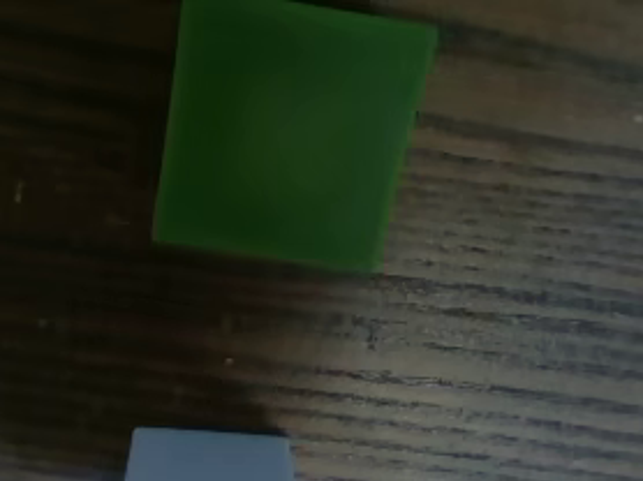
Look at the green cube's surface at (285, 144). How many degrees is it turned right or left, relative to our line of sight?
6 degrees right

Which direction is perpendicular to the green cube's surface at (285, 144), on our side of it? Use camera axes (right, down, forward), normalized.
[0.15, 0.24, -0.96]

